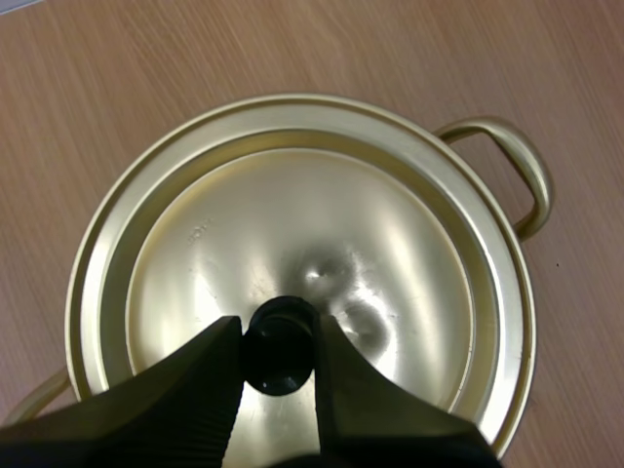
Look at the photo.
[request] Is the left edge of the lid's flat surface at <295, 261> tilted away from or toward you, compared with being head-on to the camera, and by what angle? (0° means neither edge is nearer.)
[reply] Away by 4 degrees
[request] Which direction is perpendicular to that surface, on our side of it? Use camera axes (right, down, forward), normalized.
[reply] x=-0.03, y=-0.03, z=-1.00
